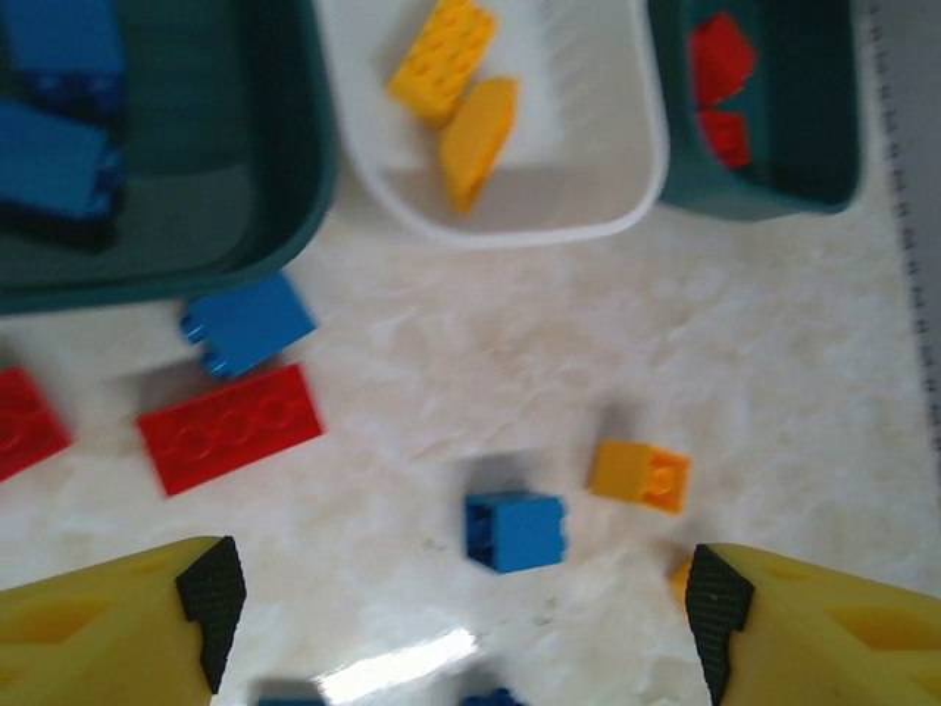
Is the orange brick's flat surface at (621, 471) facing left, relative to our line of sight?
yes
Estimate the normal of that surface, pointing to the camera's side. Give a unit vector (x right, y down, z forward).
[-0.85, -0.28, -0.45]
